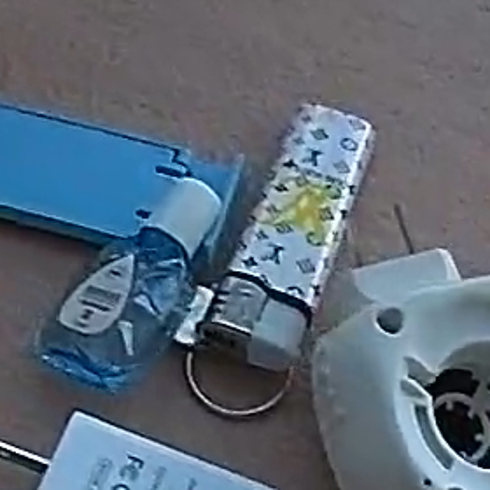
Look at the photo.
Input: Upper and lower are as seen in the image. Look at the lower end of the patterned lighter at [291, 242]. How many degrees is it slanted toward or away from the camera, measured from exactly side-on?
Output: 41° toward
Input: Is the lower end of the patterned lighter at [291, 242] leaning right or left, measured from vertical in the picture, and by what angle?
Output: 22° left
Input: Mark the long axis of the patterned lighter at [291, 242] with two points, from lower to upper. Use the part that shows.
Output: [237, 374] and [342, 110]
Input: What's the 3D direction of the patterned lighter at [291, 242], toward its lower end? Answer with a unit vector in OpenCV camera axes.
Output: (-0.31, 0.71, -0.63)
